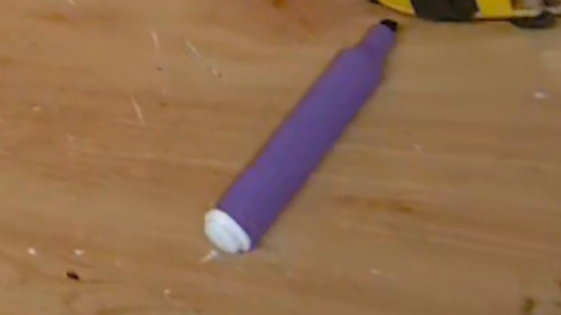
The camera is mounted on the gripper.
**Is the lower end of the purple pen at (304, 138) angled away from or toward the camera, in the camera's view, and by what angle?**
35 deg toward the camera

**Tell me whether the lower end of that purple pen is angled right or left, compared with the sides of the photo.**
left

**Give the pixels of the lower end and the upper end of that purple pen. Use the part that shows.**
(216, 249) and (394, 23)

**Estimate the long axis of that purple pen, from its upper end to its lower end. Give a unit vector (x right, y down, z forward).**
(-0.51, 0.66, -0.55)

